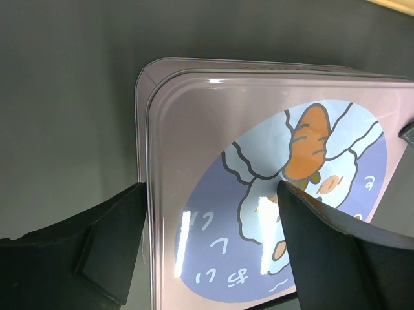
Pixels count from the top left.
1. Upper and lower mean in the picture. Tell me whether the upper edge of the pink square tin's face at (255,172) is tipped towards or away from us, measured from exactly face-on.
towards
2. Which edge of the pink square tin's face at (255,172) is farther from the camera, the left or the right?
right
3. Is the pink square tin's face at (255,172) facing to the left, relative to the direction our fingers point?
no
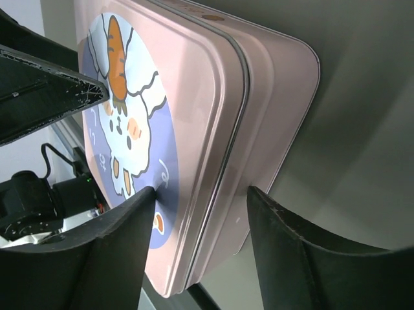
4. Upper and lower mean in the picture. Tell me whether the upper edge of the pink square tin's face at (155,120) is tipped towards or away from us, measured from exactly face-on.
towards
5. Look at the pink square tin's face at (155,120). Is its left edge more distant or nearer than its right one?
more distant
